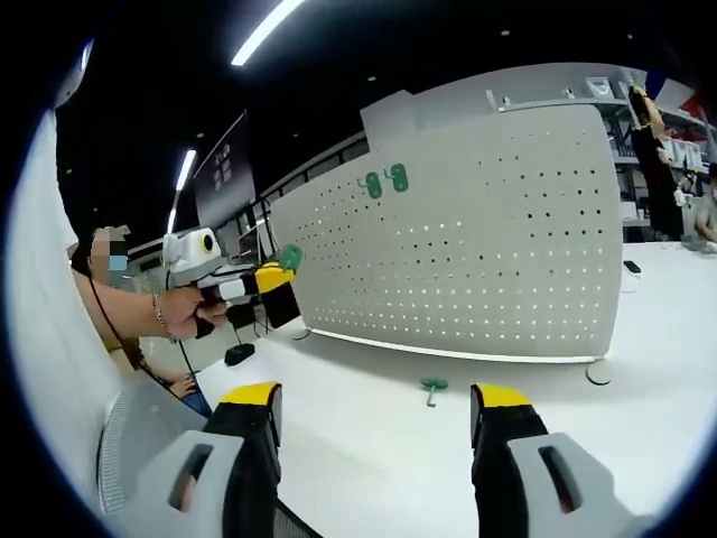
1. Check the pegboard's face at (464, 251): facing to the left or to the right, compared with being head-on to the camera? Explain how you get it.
Normal (right, down, forward): (-0.62, 0.30, -0.72)
Result: To the left
